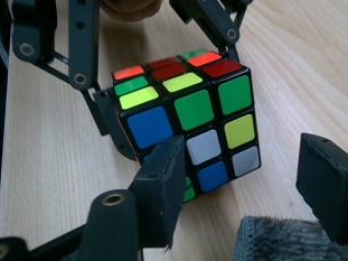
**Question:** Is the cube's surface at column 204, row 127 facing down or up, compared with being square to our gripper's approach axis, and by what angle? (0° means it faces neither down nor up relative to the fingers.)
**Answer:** 9° down

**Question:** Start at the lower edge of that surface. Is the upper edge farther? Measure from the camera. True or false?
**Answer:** False

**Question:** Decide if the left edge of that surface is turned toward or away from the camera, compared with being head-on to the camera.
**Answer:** Toward the camera

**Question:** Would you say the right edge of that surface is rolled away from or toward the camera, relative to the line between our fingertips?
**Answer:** Away from the camera

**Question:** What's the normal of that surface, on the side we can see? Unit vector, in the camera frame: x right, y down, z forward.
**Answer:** (0.24, 0.40, -0.88)

